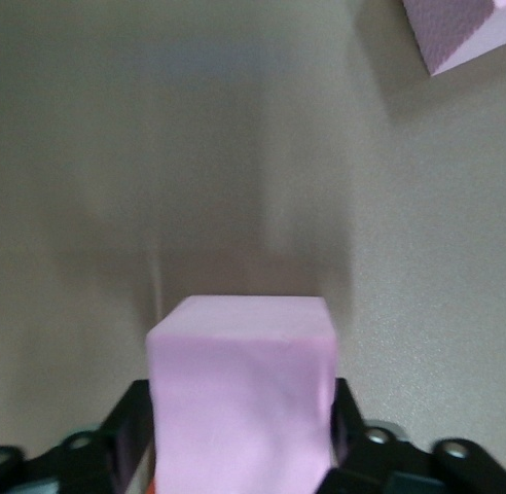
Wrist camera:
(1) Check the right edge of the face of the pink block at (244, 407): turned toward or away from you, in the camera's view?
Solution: Toward.
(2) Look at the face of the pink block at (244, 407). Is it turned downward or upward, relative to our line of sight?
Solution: Down.
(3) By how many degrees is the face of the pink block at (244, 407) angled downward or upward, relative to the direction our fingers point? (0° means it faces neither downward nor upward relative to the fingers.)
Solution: Down by 2°.
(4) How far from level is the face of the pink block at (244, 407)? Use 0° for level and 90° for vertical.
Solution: 4°.
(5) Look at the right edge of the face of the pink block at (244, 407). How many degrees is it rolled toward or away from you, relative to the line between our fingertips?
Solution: Toward by 5°.
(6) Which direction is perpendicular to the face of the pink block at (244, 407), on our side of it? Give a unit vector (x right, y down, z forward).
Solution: x=-0.12, y=0.14, z=-0.98
